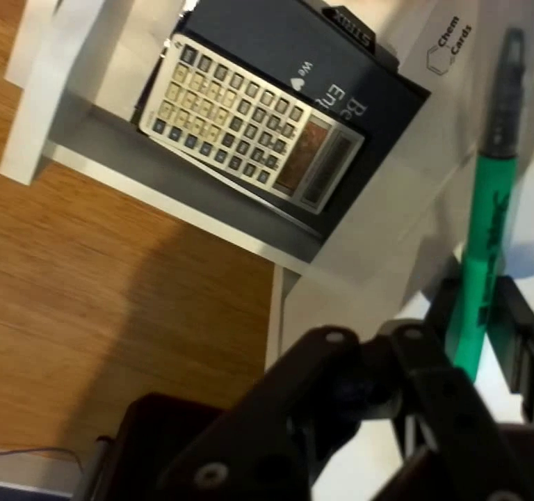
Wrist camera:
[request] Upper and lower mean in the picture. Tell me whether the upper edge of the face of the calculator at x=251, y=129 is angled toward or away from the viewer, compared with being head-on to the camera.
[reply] toward
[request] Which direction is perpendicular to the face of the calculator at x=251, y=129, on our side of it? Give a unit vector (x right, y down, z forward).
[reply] [-0.06, 0.54, -0.84]
